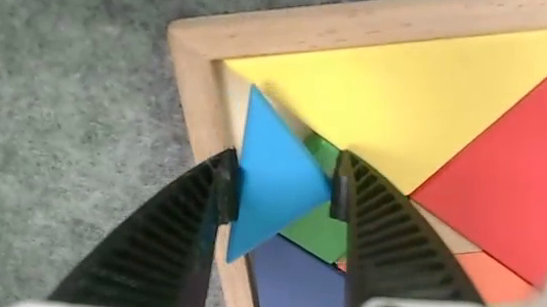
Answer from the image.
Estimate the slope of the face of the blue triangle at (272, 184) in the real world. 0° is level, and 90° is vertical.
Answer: 19 degrees
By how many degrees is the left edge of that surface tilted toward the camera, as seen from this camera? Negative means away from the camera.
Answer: -9
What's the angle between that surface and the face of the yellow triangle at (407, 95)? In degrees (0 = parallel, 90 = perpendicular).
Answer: 17 degrees
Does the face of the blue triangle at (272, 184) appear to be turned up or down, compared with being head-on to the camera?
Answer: down
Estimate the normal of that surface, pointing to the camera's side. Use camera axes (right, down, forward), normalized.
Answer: x=-0.15, y=0.31, z=-0.94
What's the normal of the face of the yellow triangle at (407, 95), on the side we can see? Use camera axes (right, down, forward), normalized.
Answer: x=0.03, y=0.52, z=-0.85
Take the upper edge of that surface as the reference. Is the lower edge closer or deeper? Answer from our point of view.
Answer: deeper
